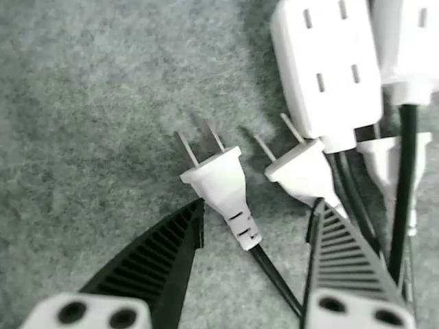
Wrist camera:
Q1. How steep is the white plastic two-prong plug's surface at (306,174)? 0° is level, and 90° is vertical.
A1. 13 degrees

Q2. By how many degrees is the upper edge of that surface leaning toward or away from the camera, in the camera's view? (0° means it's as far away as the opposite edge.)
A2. 20 degrees toward

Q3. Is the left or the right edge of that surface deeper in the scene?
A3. Right

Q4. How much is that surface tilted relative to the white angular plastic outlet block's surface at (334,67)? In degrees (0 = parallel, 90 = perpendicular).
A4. 10 degrees

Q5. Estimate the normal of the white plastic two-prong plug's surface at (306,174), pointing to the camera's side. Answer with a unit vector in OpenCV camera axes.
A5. x=0.11, y=0.29, z=-0.95

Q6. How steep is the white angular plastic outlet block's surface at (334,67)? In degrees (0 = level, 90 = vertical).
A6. 3 degrees

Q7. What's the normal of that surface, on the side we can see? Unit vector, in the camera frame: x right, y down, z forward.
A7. x=-0.02, y=0.18, z=-0.98

